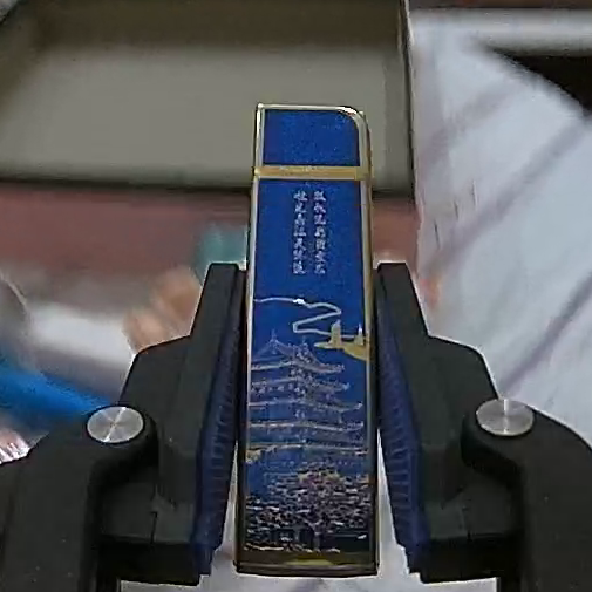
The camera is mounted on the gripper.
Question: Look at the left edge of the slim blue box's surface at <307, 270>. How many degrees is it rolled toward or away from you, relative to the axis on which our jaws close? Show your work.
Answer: Normal (right, down, forward): x=0.05, y=-0.44, z=-0.90
Line between the fingertips: x=1.00, y=0.00, z=0.00
Result: 3° toward.

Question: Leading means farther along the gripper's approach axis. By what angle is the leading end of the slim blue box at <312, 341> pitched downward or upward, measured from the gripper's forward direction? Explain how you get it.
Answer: Ends: upper <309, 102>; lower <315, 577>
Axis, lower to upper (right, down, forward): x=0.00, y=-0.92, z=0.39
Fingers: x=0.01, y=-0.50, z=0.87
Result: 37° up.

